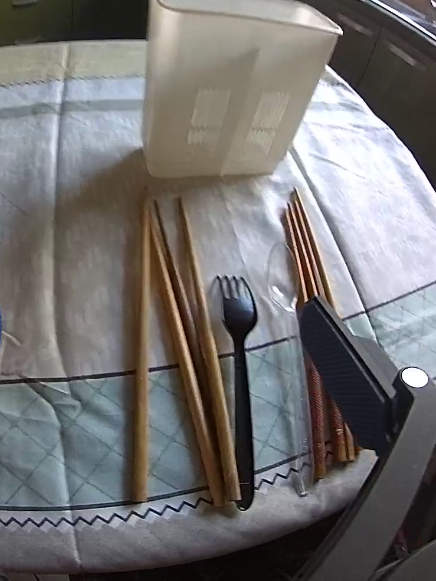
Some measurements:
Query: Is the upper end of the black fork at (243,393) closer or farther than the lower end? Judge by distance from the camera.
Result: farther
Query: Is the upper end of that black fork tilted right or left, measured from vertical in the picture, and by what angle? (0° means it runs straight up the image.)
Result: 2° left
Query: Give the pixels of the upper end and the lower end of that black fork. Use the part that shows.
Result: (235,274) and (244,510)
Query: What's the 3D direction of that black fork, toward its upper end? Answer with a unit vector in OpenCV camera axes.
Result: (-0.06, -0.89, 0.45)
